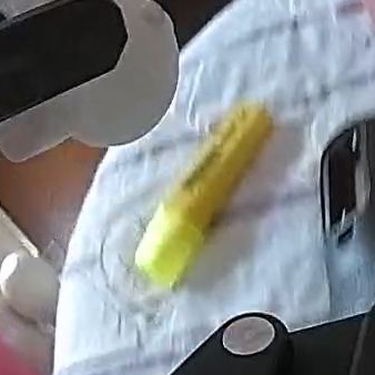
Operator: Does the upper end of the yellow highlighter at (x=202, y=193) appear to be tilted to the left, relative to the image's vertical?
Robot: no
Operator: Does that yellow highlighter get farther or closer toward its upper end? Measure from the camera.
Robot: farther
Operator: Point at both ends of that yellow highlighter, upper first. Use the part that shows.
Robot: (x=262, y=102) and (x=147, y=285)
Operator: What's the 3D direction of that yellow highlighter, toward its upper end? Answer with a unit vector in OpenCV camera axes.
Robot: x=0.54, y=-0.76, z=0.37
